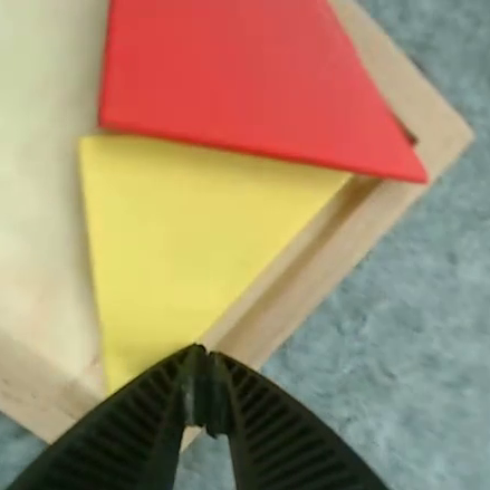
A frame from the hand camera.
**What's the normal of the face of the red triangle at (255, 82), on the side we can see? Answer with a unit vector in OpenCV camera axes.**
[0.13, 0.16, -0.98]

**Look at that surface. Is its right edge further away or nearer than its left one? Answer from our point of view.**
further away

